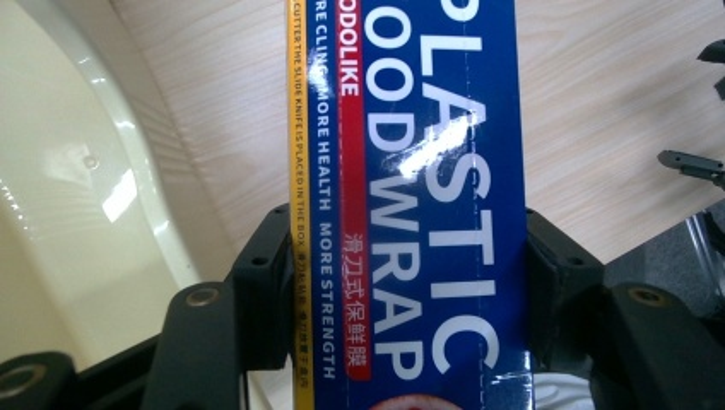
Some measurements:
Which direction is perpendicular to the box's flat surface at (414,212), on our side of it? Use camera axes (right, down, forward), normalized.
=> (0.05, -0.07, -1.00)
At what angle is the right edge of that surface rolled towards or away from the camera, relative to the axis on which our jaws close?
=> away by 3°
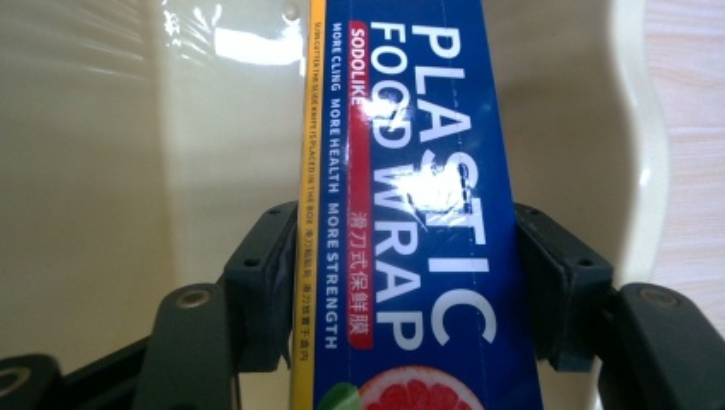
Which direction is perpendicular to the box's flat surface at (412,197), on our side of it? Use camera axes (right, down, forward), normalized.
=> (0.11, -0.28, -0.95)
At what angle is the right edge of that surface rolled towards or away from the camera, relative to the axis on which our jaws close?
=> away by 6°
